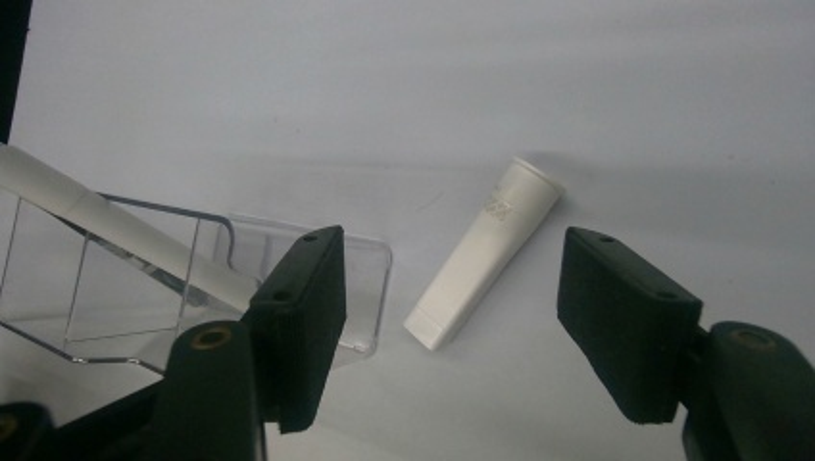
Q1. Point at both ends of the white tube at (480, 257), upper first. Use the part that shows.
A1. (542, 171) and (420, 342)

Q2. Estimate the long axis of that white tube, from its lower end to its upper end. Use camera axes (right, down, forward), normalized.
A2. x=0.54, y=-0.82, z=-0.20

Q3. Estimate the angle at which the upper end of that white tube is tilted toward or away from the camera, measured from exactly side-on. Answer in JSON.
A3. {"direction": "toward", "degrees": 9}

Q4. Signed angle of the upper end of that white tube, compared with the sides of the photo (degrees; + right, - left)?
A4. 36

